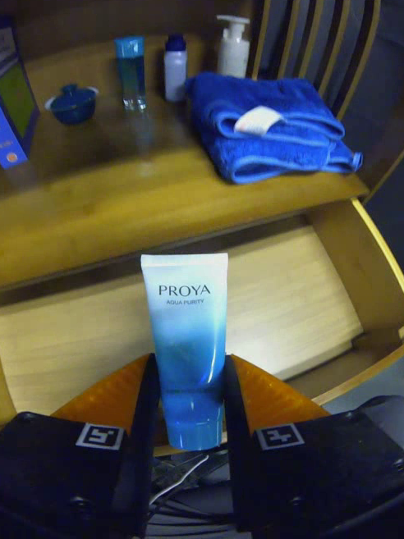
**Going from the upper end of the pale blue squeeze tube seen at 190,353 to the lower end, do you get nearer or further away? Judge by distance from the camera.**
further away

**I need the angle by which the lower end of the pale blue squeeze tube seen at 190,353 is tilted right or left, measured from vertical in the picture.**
4 degrees right

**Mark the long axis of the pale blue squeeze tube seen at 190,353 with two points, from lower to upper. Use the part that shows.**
197,450 and 184,254

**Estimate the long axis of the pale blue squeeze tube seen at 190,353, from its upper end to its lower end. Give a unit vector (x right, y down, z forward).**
x=0.04, y=0.99, z=0.16

